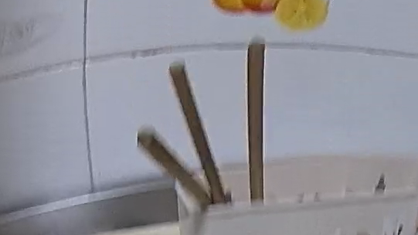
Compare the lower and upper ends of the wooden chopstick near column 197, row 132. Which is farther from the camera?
Lower
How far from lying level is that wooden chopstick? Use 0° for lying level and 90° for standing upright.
61°
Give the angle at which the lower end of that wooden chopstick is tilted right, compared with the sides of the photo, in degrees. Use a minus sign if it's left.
18
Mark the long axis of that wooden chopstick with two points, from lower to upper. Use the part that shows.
column 221, row 202 and column 174, row 62
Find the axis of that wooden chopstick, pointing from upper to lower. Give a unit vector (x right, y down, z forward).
(0.24, 0.77, 0.59)
